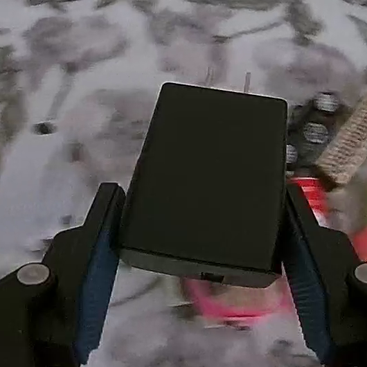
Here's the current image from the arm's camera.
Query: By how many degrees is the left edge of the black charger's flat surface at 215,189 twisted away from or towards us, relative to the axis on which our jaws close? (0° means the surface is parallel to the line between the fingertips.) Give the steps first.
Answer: Normal (right, down, forward): (-0.02, -0.33, -0.94)
Line between the fingertips: (1.00, 0.01, -0.02)
Result: 0°.
